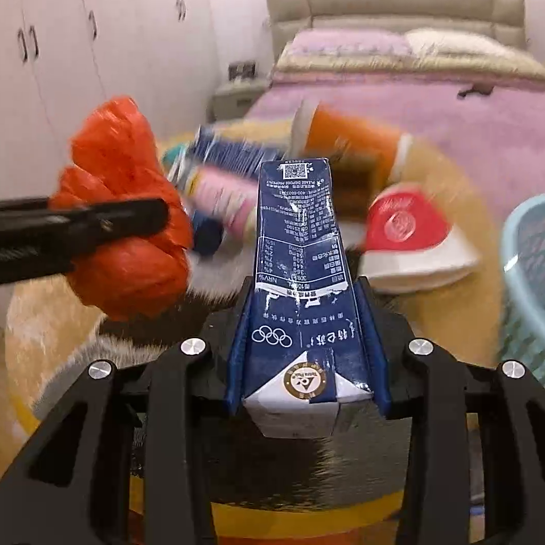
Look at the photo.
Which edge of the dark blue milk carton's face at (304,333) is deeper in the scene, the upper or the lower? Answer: the upper edge
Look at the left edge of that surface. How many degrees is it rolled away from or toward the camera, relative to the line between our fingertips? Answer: away from the camera by 1 deg
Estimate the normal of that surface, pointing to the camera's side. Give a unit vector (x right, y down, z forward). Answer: x=-0.09, y=-0.71, z=-0.70
